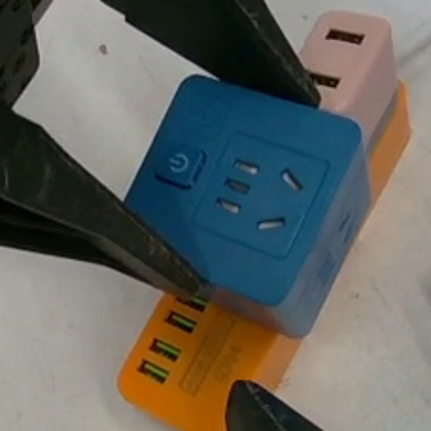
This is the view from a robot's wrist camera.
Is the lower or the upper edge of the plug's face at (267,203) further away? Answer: the upper edge
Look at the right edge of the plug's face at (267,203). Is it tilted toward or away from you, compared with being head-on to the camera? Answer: toward me
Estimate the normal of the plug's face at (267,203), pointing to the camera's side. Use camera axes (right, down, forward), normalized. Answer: [-0.21, -0.31, -0.93]
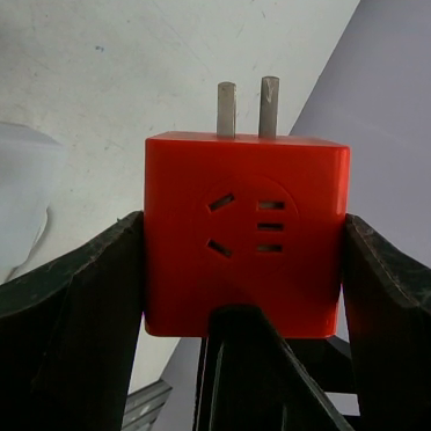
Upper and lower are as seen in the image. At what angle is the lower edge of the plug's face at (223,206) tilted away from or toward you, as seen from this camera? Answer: away from me by 13°
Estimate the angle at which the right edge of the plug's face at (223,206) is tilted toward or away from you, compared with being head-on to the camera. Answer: 0°
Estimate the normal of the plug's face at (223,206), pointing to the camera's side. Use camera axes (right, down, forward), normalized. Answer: [-0.02, 0.24, -0.97]
